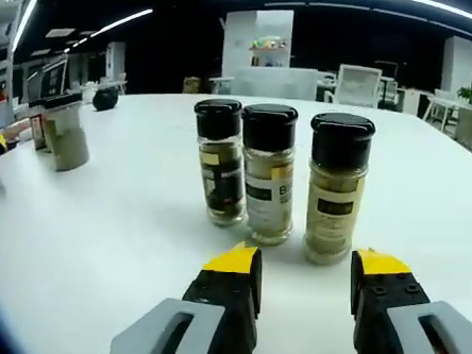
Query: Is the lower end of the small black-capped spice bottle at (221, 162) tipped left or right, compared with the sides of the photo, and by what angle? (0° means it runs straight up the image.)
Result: 5° right
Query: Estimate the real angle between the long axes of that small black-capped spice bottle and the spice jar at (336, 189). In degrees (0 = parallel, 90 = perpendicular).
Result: 1°
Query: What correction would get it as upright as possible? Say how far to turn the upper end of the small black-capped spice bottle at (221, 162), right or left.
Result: turn it 1° right
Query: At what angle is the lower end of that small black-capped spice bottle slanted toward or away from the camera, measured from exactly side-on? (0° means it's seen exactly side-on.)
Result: 24° away
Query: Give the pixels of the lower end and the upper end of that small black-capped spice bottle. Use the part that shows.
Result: (229, 225) and (217, 98)
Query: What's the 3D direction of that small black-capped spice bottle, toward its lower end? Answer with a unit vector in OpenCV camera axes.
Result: (0.07, 0.90, 0.44)
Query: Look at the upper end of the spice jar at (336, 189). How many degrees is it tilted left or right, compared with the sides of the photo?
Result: 9° right
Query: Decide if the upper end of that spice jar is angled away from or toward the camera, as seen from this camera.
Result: toward
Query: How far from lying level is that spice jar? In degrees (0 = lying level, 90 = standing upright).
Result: 89°
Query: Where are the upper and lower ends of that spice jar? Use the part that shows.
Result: (346, 113) and (323, 264)
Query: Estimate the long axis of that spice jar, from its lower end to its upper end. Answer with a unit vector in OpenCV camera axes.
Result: (-0.04, -0.90, -0.44)
